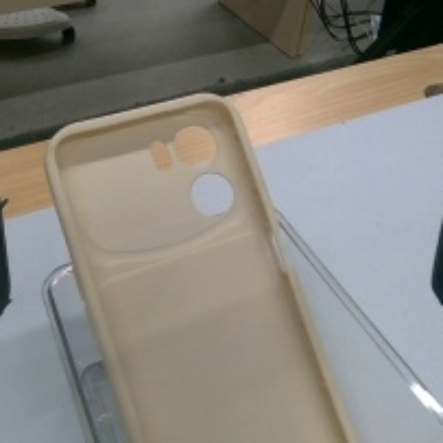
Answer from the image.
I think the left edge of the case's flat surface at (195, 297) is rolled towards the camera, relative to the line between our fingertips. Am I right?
Yes
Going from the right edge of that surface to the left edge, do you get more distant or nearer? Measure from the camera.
Nearer
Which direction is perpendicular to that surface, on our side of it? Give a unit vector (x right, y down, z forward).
x=0.30, y=-0.13, z=-0.95
